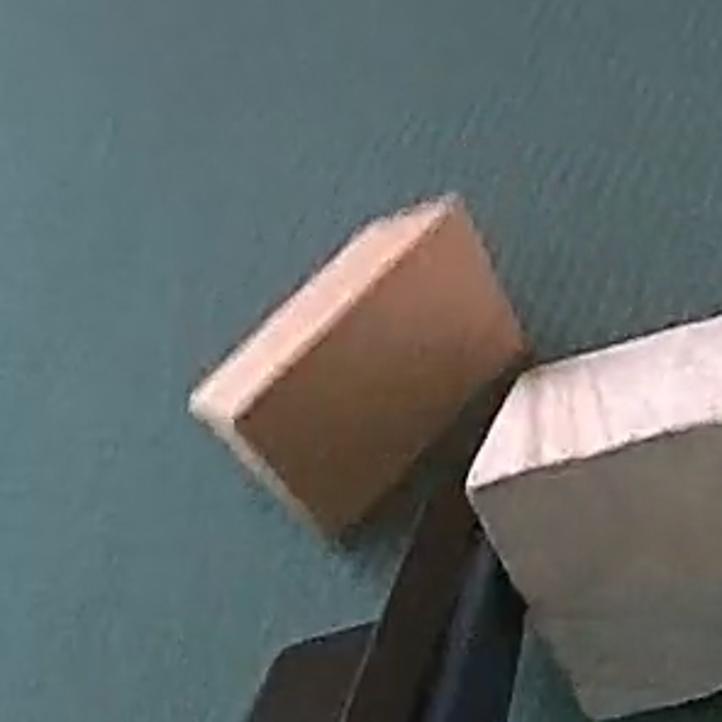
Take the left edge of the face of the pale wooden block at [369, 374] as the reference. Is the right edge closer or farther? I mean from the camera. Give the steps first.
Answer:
Normal (right, down, forward): (0.58, 0.52, -0.63)
Result: farther
